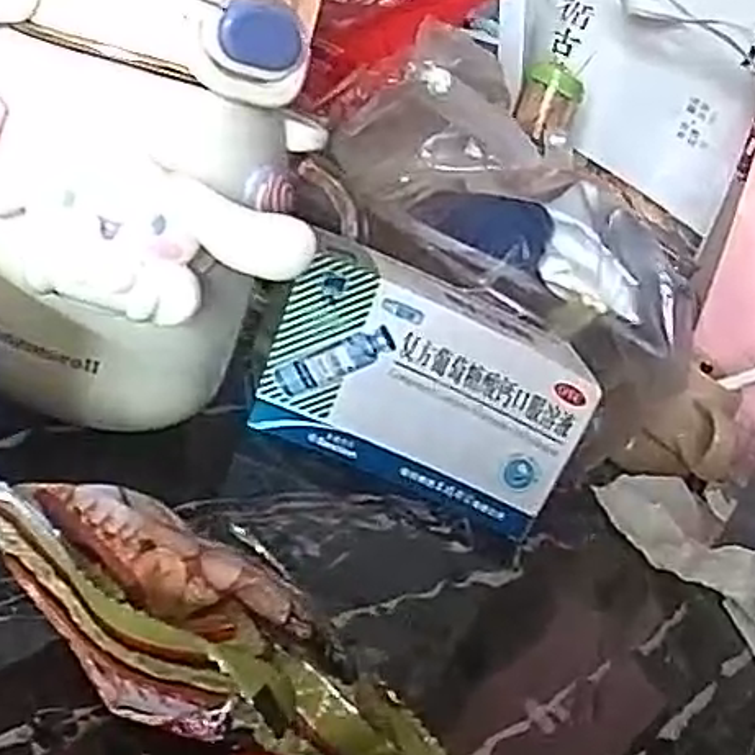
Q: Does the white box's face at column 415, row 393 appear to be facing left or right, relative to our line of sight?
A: right
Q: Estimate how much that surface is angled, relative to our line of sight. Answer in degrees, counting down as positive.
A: 24
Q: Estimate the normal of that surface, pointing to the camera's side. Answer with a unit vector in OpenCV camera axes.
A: [0.14, 0.39, -0.91]
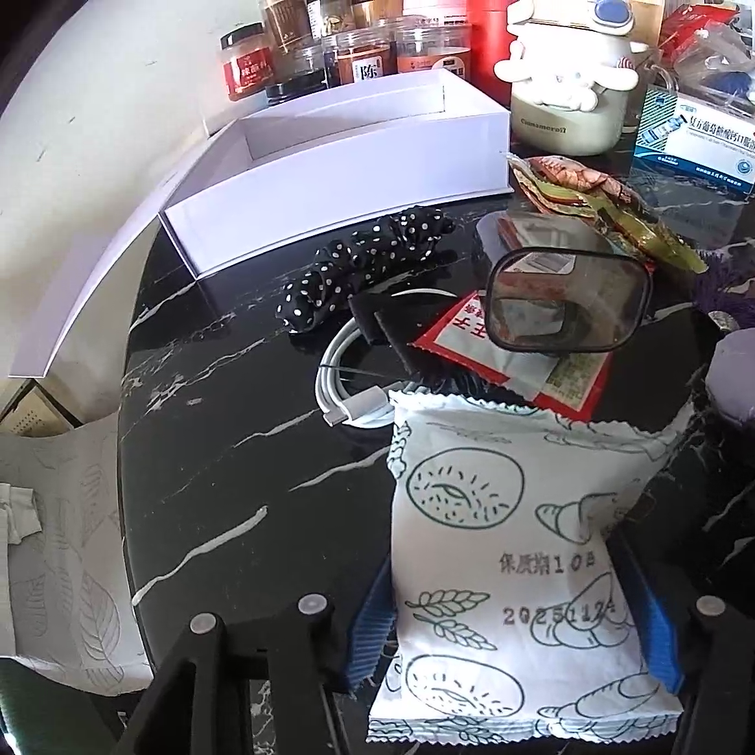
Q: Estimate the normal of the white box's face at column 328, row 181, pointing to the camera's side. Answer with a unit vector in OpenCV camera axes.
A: [0.13, 0.78, -0.61]
